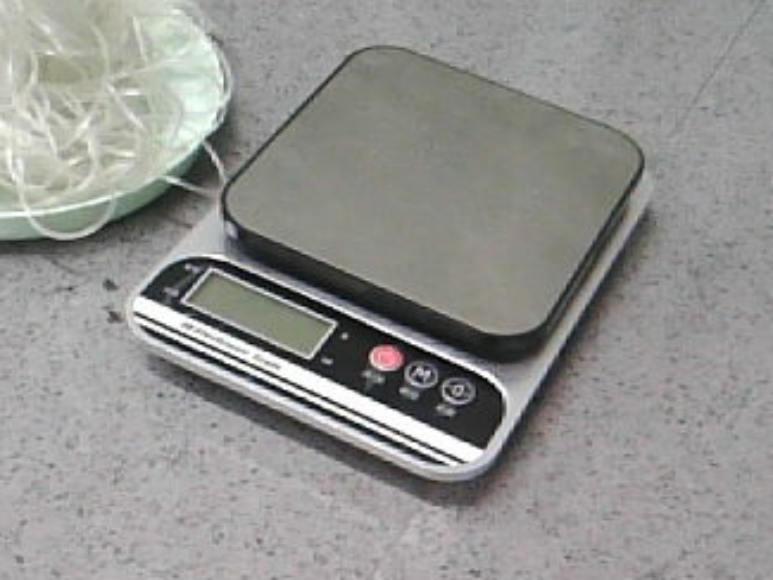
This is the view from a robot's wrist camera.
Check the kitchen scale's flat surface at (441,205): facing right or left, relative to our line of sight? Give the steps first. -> Normal (right, down, forward): x=0.12, y=-0.72, z=-0.68
Result: Right.
